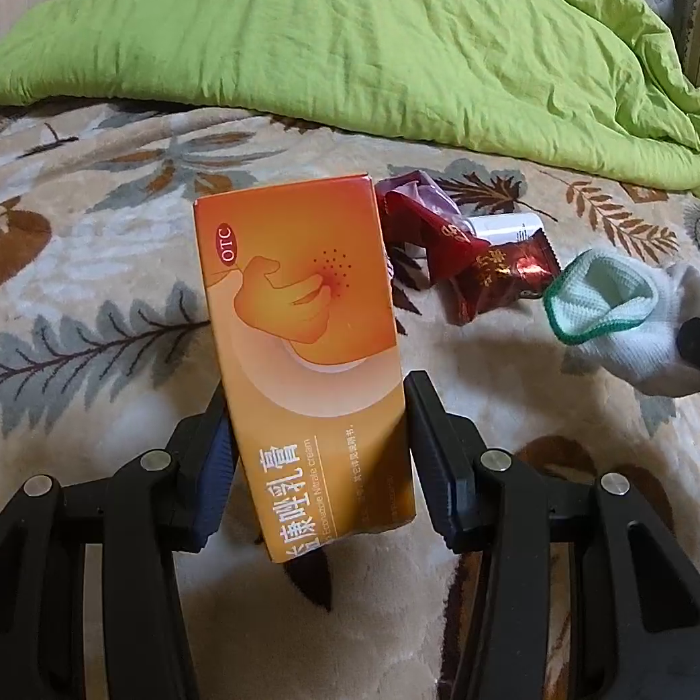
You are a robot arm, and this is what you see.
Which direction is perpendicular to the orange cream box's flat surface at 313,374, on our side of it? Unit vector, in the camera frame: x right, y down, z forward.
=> (0.27, 0.09, -0.96)
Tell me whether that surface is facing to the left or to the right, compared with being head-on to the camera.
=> To the right
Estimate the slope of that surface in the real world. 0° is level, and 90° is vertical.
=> 44 degrees
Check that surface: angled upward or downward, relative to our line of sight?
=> Downward
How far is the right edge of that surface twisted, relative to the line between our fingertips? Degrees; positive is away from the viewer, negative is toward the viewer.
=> 12
